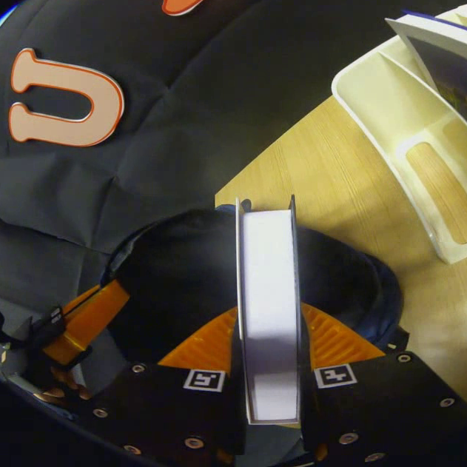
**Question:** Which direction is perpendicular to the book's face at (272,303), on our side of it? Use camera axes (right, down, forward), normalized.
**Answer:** (-0.18, -0.24, -0.95)

